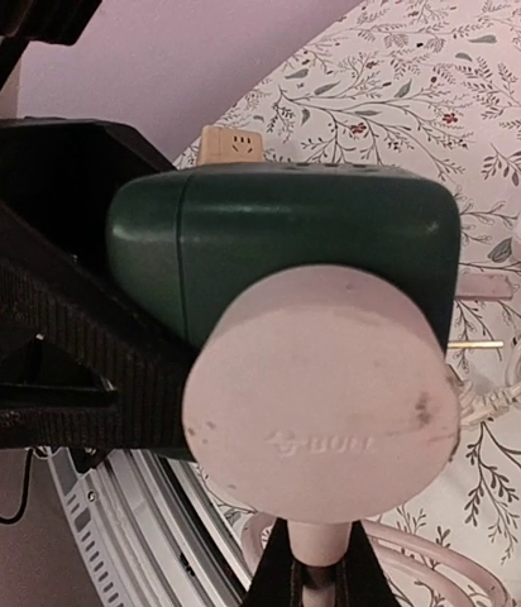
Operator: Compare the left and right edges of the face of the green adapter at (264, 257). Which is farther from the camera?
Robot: left
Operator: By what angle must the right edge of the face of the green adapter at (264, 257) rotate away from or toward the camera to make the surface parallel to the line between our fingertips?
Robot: turn it 2° away from the camera
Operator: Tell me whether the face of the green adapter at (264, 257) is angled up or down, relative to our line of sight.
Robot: down
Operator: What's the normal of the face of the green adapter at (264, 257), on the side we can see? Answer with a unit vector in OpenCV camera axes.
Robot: (-0.15, 0.35, -0.93)
